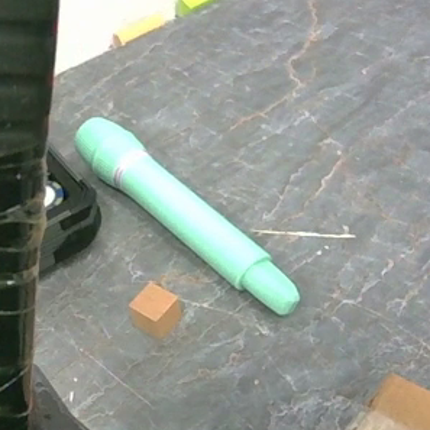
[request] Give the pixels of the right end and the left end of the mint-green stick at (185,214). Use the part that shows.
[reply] (295,307) and (81,126)
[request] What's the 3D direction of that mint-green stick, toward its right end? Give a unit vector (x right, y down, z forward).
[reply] x=0.67, y=0.58, z=-0.46
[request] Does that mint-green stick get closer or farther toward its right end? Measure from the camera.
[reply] Closer
